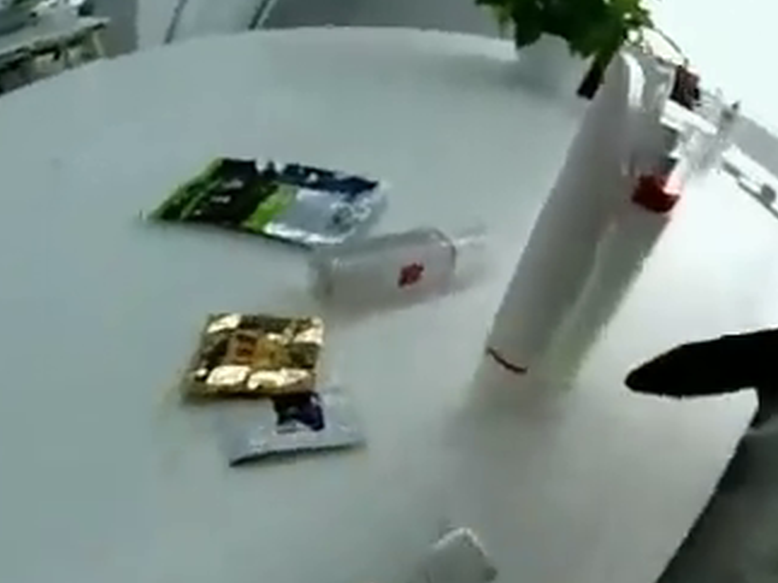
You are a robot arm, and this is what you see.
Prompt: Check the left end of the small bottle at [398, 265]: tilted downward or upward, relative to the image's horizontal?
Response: Downward

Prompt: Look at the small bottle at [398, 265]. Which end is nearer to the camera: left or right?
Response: The left end

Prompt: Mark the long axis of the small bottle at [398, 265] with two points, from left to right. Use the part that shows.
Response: [311, 282] and [486, 253]

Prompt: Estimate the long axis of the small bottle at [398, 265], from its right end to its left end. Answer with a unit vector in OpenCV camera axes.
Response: (-0.86, 0.18, -0.47)

